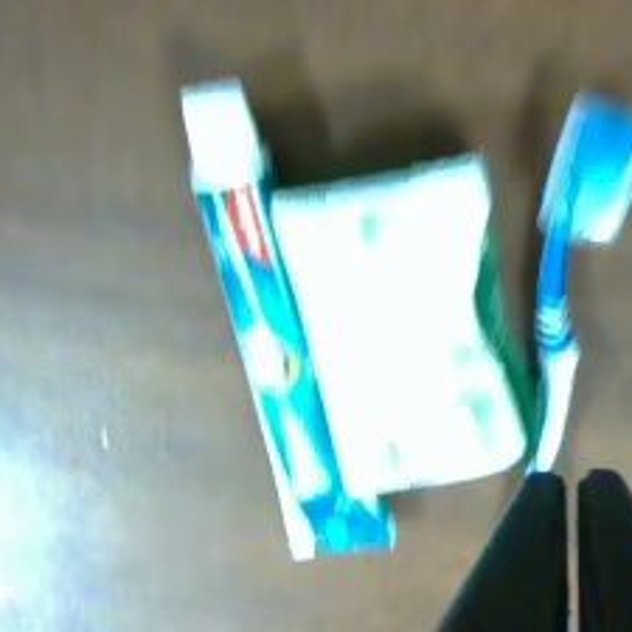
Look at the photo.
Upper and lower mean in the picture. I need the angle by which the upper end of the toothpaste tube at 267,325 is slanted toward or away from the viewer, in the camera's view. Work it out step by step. Ends: upper 203,84; lower 333,570
Axis, lower to upper (right, down, forward): [-0.24, -0.93, -0.29]
Result: 18 degrees toward.
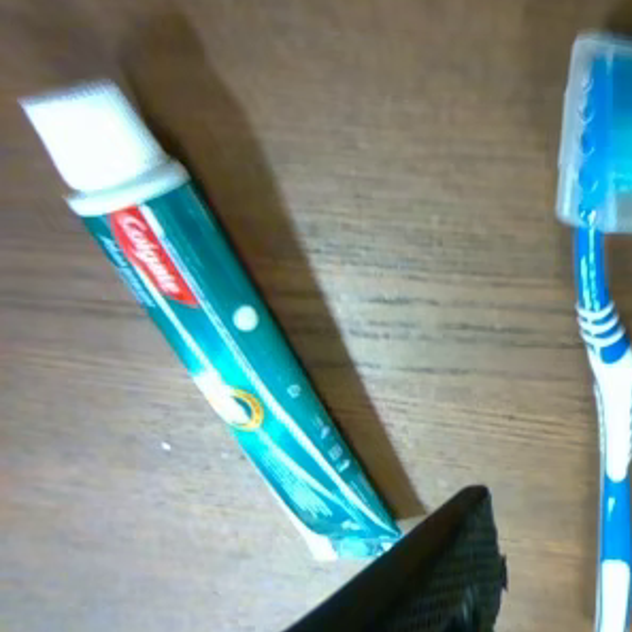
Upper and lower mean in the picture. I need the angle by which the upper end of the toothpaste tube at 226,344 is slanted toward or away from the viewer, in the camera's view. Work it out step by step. Ends: upper 58,91; lower 370,560
Axis, lower to upper (right, down, forward): [-0.41, -0.80, -0.44]
Result: 28 degrees toward.
